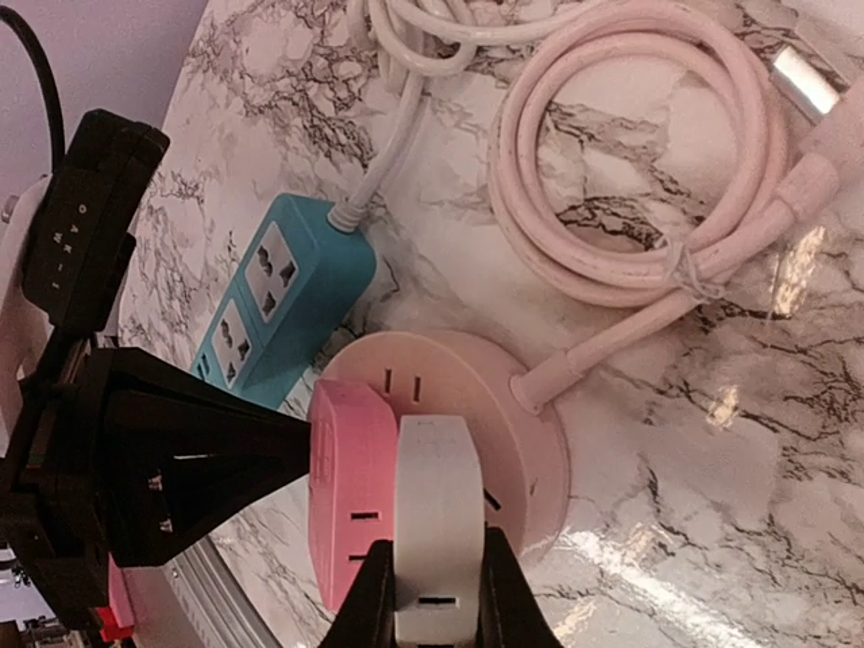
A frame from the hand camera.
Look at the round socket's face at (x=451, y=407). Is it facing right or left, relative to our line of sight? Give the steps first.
Normal (right, down, forward): (-0.64, 0.01, -0.77)
Result: Left.
